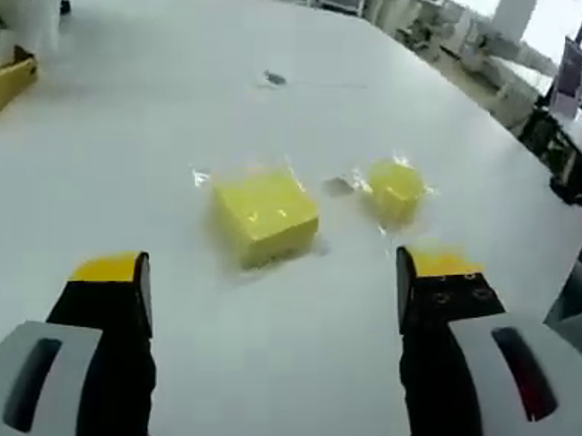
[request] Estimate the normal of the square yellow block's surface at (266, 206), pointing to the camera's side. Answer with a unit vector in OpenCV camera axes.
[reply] x=0.29, y=-0.62, z=-0.73
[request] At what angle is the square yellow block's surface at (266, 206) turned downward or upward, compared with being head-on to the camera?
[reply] up by 41 degrees
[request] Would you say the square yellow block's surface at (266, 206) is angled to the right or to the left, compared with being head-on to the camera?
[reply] right
